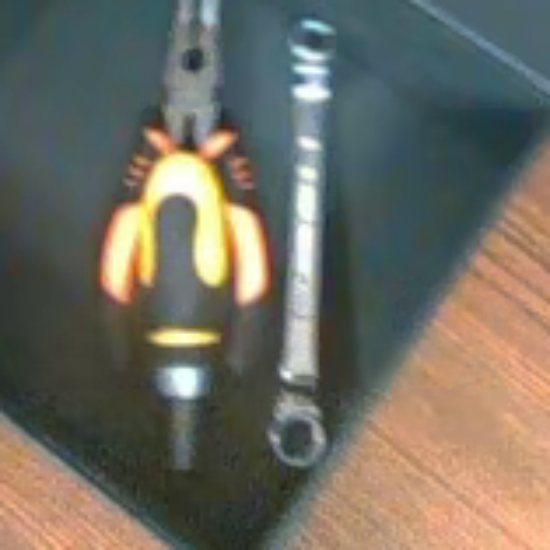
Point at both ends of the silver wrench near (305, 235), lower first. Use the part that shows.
(295, 467) and (314, 19)

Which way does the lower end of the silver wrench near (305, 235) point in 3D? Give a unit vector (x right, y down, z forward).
[-0.04, 0.99, -0.15]

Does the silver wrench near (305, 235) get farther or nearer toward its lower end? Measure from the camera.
nearer

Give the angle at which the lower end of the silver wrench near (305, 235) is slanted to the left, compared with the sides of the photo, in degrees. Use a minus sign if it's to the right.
3

